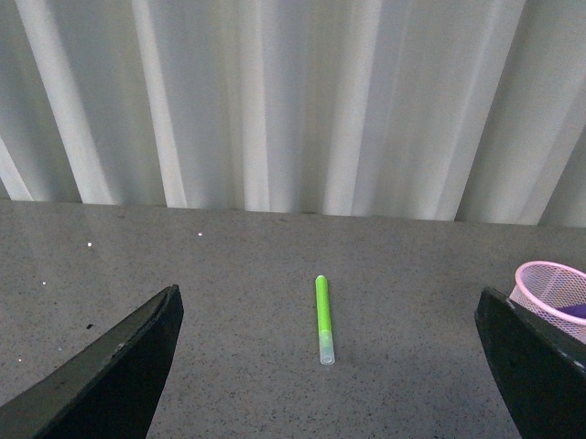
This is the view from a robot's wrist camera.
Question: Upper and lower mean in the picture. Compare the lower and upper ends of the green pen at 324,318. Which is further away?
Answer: upper

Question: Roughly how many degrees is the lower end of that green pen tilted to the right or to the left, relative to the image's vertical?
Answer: right by 4 degrees

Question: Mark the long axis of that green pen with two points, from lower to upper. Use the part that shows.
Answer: 327,364 and 321,275

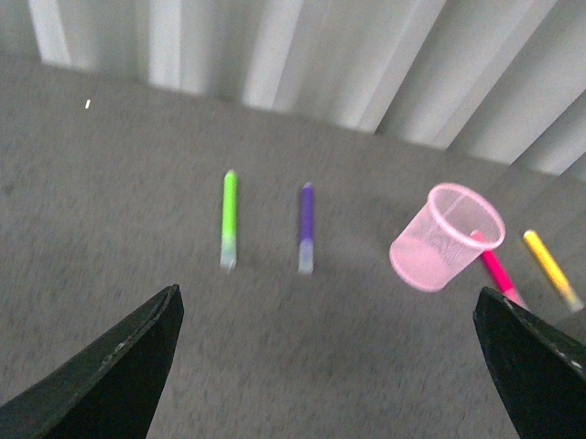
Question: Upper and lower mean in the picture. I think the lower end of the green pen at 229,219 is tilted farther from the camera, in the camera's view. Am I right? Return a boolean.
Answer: false

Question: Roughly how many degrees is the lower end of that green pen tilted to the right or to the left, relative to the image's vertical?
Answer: left by 2 degrees

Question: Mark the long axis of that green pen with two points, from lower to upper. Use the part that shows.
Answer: 227,269 and 230,170

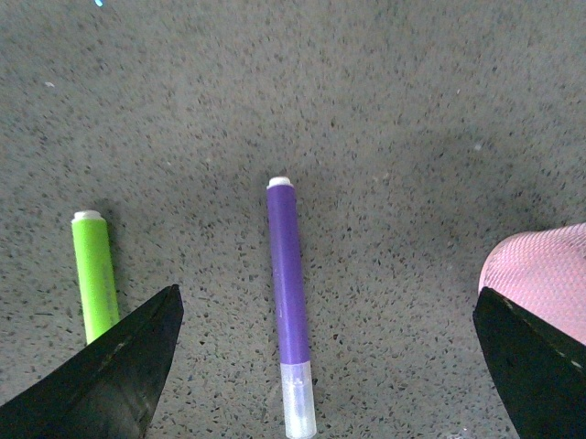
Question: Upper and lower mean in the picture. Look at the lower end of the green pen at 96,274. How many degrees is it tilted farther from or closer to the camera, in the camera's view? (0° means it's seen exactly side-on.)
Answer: closer by 8 degrees

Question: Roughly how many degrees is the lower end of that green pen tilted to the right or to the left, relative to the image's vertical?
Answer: right by 8 degrees

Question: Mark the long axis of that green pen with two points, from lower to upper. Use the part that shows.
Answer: 104,339 and 87,210

